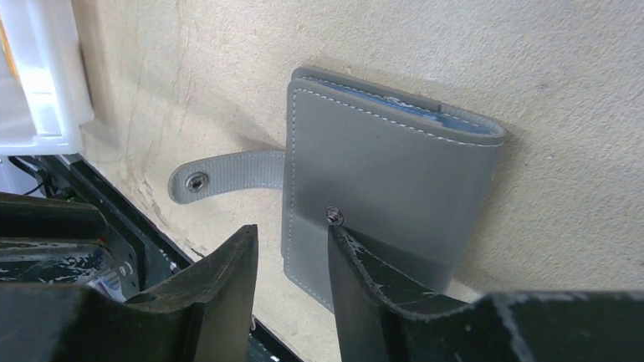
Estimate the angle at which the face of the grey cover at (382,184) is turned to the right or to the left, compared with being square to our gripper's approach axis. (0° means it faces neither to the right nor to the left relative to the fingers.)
42 degrees left
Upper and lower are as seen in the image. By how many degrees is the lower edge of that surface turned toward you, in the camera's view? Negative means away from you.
-26
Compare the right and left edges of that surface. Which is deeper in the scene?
left
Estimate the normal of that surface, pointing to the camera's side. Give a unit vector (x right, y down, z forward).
[-0.61, 0.38, -0.70]
